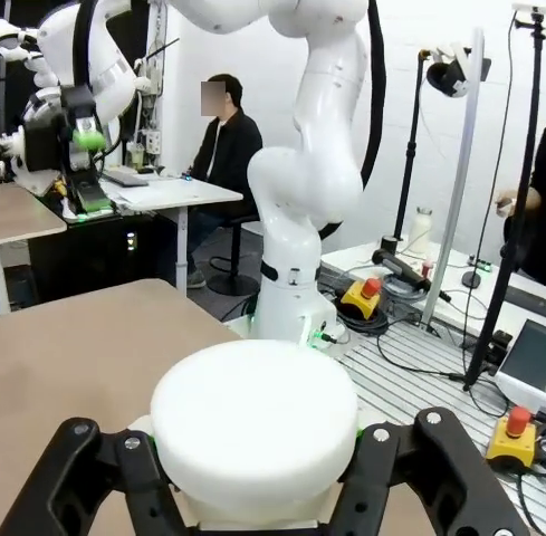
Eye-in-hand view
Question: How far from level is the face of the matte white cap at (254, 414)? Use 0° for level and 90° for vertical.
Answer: 9°

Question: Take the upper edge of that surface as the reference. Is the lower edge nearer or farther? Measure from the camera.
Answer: nearer

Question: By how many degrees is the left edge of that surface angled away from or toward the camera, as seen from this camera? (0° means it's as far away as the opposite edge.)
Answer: away by 7°

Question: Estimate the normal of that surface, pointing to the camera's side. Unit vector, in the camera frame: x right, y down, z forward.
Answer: x=-0.06, y=-0.90, z=-0.43

